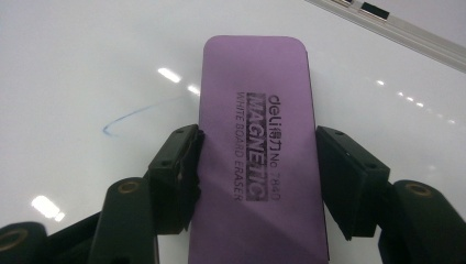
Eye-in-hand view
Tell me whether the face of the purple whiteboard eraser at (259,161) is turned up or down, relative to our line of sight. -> up
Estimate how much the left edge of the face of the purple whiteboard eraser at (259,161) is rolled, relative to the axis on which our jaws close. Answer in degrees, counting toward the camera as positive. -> -2
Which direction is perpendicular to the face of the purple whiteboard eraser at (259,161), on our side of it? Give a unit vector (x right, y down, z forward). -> (-0.03, -0.32, -0.95)
